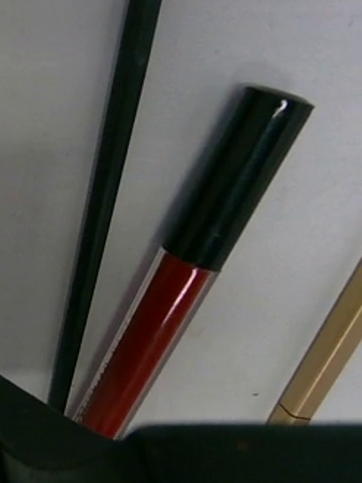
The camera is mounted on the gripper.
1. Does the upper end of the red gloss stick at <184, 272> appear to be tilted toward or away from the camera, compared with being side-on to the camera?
Toward.
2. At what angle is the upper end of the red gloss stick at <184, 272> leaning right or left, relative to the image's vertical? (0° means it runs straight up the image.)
29° right.
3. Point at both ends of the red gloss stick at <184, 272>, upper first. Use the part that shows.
<285, 93> and <94, 430>
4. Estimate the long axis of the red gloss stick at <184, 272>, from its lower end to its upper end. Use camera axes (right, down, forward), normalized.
x=0.42, y=-0.87, z=-0.26
